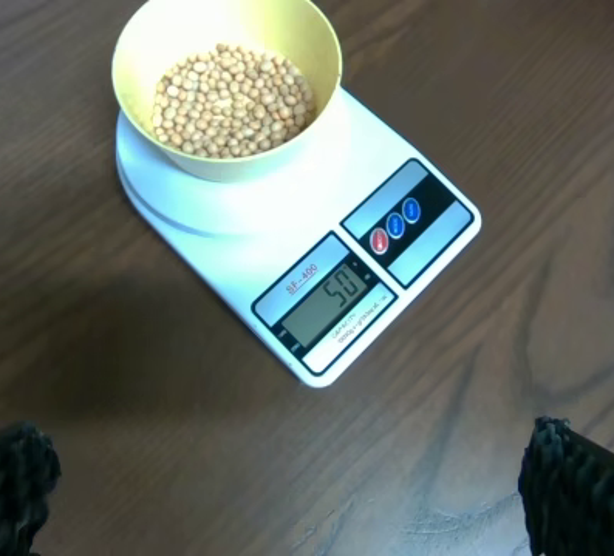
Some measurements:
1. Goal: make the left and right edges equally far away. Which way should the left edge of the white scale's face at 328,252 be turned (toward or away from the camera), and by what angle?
Turn it away from the camera by 10°
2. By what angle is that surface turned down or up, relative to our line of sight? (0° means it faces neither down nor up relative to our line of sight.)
Up by 18°
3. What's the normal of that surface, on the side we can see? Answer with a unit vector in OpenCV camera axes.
(0.12, -0.26, -0.96)
